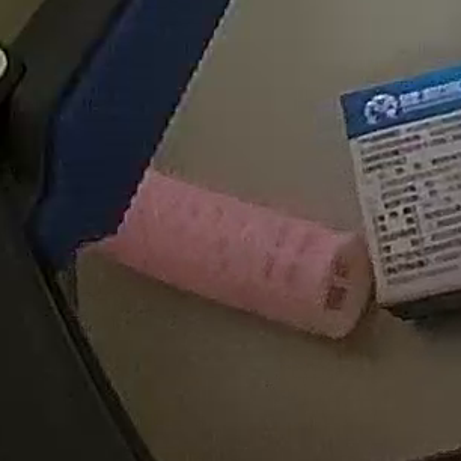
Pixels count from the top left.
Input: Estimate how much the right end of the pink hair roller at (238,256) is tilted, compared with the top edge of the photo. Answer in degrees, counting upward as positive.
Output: -20
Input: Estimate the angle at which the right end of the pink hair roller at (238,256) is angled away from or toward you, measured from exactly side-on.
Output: 30° toward me
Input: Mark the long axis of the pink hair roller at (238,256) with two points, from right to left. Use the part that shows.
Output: (371,300) and (108,202)
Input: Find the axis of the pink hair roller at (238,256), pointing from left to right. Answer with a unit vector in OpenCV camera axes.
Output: (0.82, 0.28, -0.50)
